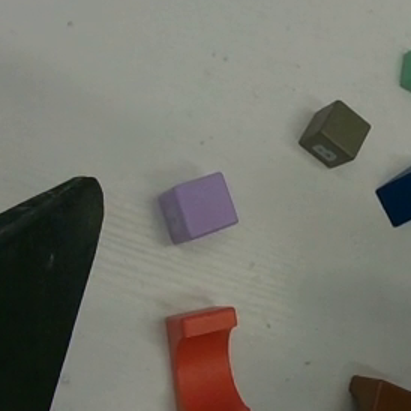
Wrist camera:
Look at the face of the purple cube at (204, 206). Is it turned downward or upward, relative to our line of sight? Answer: Up
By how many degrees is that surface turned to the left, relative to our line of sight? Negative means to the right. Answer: -18
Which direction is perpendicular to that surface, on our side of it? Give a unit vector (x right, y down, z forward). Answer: [0.31, -0.17, -0.94]
